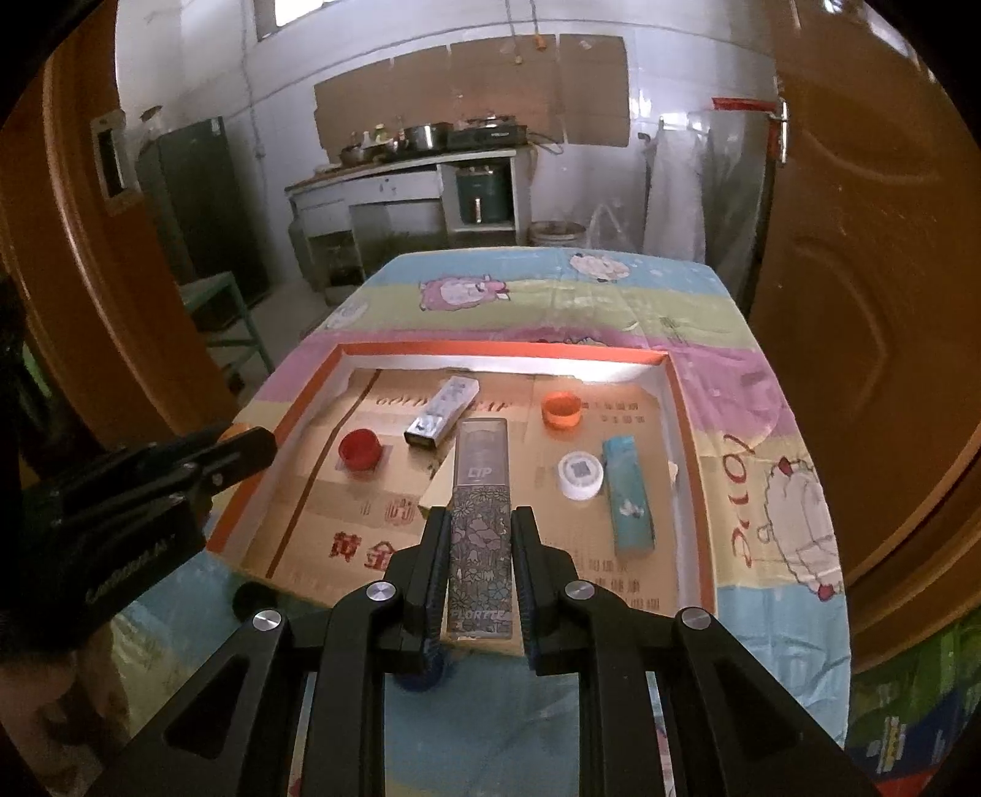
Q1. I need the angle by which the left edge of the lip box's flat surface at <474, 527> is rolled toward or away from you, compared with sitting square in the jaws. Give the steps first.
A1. Normal (right, down, forward): [-0.03, -0.67, -0.74]
Line between the fingertips: [1.00, 0.00, 0.02]
Result: 2 degrees away

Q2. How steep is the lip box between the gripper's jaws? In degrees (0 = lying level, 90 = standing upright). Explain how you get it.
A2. Ends: lower <477, 640>; upper <483, 417>
Axis, upper to lower (right, down, forward): [-0.01, 0.75, -0.66]
Up: [-0.09, -0.75, -0.66]
Result: 7 degrees

